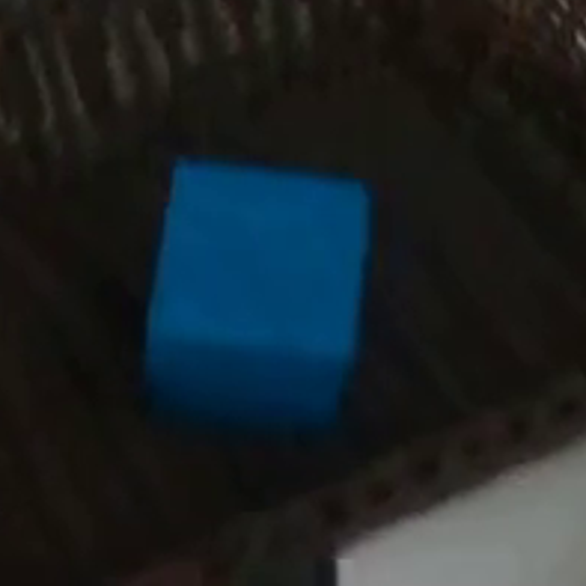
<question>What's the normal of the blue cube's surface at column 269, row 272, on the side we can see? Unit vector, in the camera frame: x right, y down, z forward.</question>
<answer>x=0.08, y=-0.49, z=-0.87</answer>
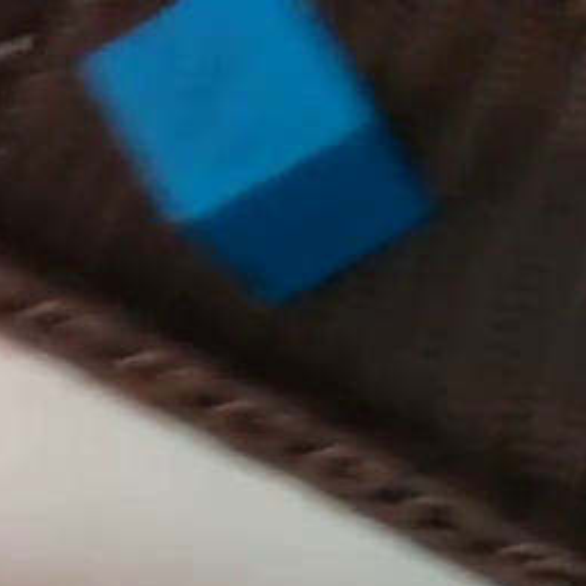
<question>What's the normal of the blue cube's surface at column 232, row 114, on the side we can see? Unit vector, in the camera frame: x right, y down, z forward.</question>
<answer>x=-0.33, y=-0.36, z=-0.87</answer>
